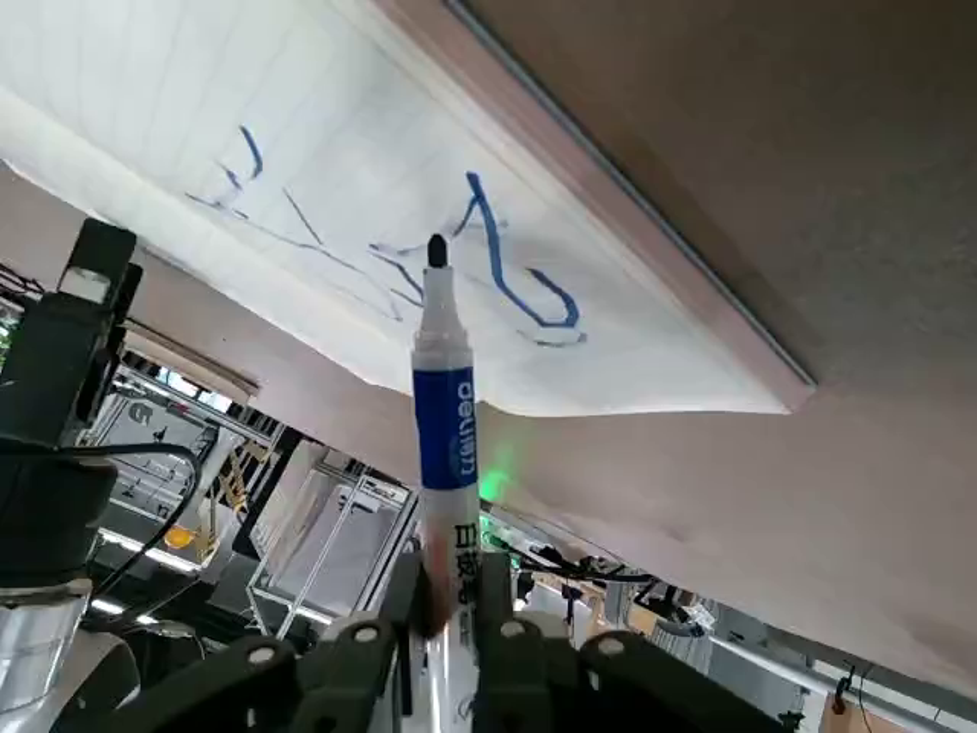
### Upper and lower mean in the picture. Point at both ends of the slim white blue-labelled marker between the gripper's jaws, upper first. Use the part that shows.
column 439, row 235 and column 459, row 729

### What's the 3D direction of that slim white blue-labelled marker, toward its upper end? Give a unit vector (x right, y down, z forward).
x=-0.02, y=-0.98, z=-0.18

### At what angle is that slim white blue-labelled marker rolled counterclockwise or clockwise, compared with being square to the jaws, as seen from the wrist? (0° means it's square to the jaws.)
1° counterclockwise

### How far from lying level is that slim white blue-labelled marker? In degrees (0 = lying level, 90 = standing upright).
52°

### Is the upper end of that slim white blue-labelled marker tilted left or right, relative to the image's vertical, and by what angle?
2° left

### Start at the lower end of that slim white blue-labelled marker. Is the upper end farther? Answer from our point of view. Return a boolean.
false

